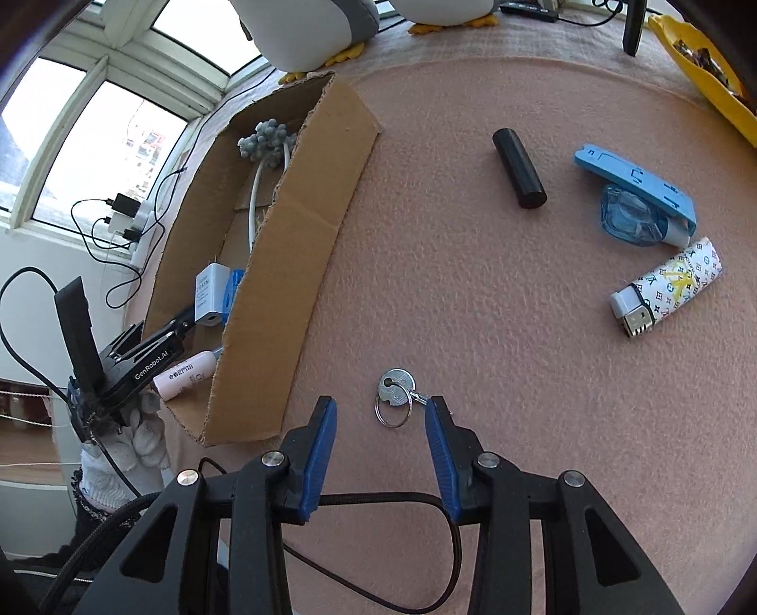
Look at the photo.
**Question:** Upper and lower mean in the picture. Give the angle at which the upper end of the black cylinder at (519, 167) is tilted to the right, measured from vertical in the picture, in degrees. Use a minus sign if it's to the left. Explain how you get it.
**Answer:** Ends: upper (500, 129); lower (537, 207)
Result: -25

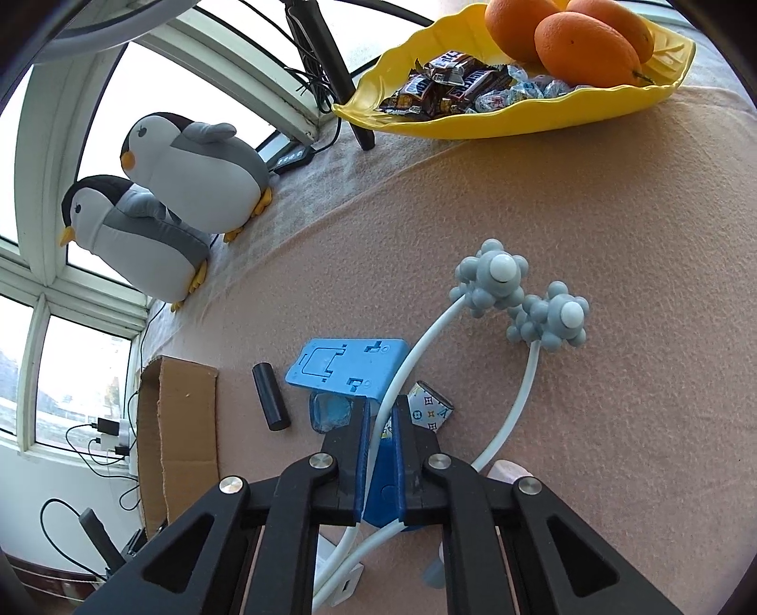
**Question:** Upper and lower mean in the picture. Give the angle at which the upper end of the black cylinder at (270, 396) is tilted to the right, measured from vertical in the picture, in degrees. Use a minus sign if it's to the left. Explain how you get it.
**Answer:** Ends: upper (260, 362); lower (281, 430)
Result: -17

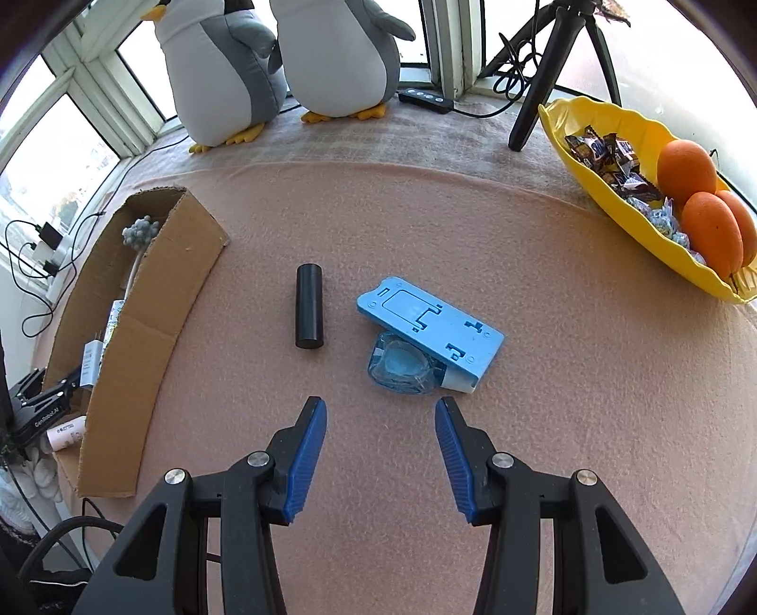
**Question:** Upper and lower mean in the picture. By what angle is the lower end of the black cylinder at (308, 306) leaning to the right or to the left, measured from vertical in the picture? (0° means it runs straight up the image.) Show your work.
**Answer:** Ends: lower (310, 349); upper (308, 263)
Result: 1° to the right

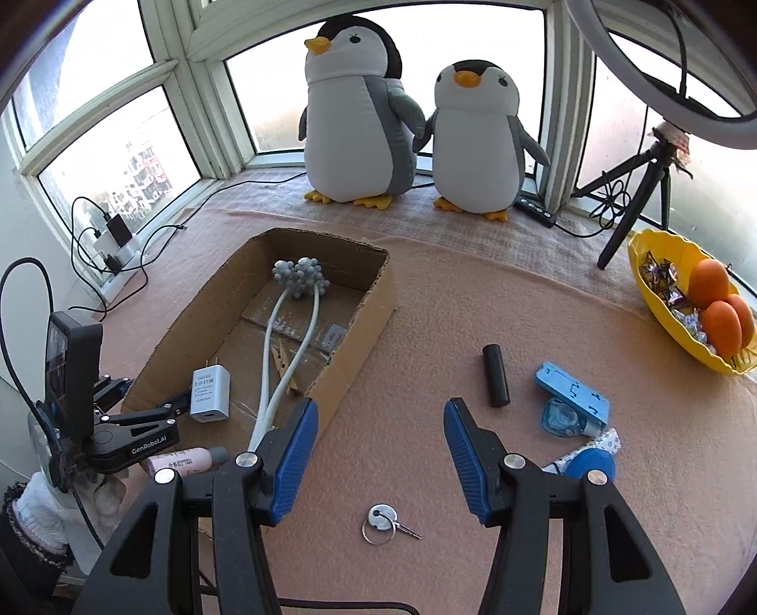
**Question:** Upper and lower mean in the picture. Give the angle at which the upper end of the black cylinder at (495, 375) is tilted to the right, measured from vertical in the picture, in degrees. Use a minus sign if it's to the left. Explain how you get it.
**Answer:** Ends: upper (490, 344); lower (499, 407)
Result: -8

